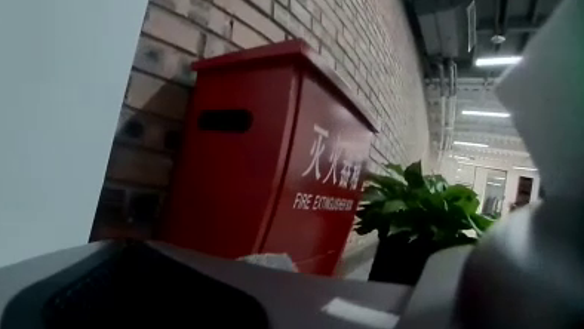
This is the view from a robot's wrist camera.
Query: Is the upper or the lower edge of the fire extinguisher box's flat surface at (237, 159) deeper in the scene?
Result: Upper
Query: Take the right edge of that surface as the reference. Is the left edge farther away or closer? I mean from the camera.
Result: Farther away
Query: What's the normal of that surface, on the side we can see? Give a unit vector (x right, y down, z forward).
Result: (-0.49, -0.13, -0.86)
